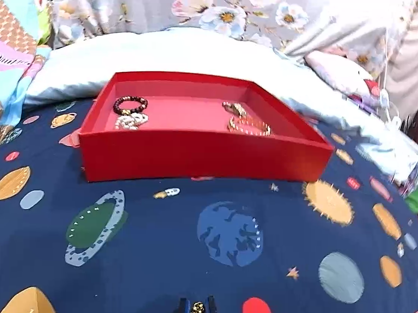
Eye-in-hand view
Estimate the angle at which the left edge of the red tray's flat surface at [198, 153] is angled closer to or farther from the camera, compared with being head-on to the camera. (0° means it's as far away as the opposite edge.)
12 deg closer
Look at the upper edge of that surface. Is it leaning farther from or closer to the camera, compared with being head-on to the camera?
closer
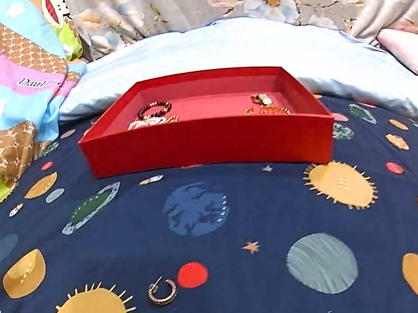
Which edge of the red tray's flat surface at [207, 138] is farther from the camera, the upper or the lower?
lower
